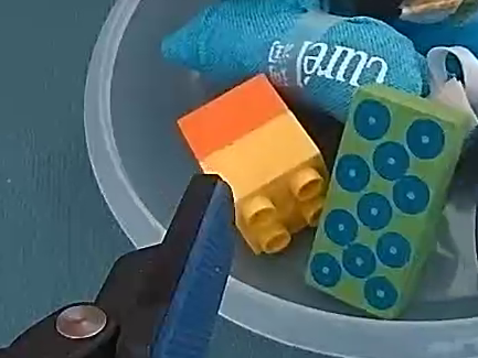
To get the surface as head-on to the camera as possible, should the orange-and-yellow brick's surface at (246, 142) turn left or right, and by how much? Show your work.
Normal (right, down, forward): [-0.30, -0.52, -0.80]
Result: turn it right by 20°
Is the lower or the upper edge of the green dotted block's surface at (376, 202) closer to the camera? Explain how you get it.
Normal (right, down, forward): [-0.57, 0.20, -0.80]
Result: the upper edge
